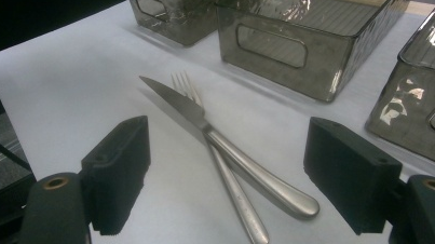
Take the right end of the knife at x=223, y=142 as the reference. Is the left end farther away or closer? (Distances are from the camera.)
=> Farther away
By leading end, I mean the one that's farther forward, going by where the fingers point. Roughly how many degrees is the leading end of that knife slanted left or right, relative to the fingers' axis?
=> Left by 45 deg
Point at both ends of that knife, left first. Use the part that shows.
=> x=144, y=72 and x=312, y=220
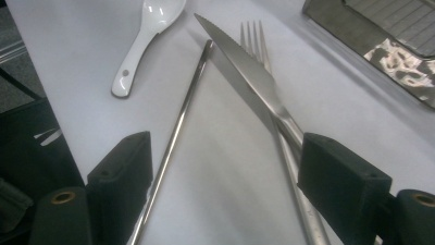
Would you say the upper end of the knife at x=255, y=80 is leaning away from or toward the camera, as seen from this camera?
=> Away
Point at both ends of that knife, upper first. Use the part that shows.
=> x=200, y=9 and x=309, y=149
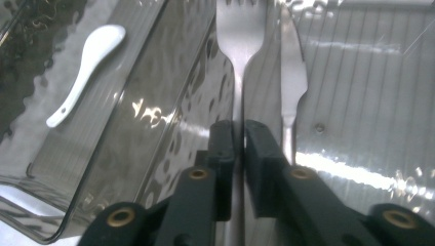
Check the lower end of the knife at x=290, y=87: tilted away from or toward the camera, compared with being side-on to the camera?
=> Toward
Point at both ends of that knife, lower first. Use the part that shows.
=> x=289, y=164 and x=292, y=3
